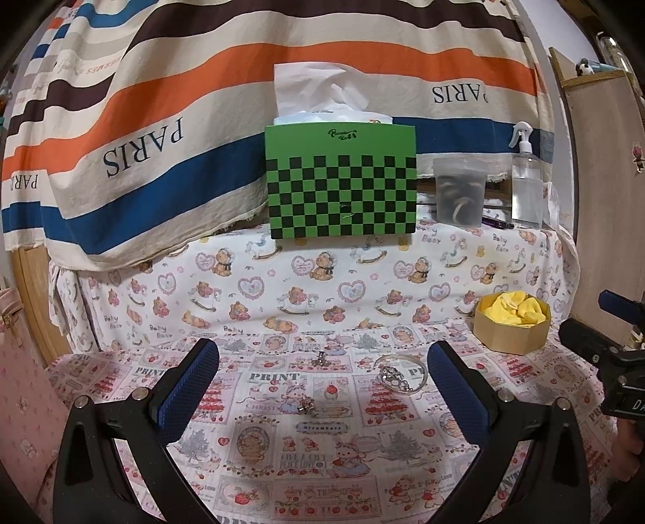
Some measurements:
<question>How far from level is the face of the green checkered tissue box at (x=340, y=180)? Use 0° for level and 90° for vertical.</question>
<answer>86 degrees</answer>
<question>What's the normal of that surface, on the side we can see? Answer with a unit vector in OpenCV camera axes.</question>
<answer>(0.05, 0.32, -0.94)</answer>
